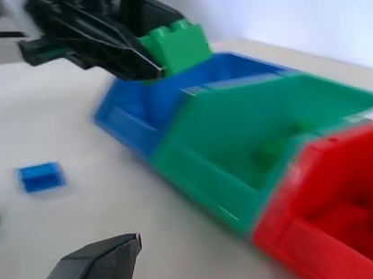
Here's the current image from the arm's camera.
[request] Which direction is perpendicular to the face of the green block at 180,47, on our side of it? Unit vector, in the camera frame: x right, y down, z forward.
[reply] x=0.59, y=-0.12, z=-0.80
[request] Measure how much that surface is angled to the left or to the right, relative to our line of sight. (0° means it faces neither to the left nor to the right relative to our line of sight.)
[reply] right by 38 deg
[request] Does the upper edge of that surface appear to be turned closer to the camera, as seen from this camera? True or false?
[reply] false
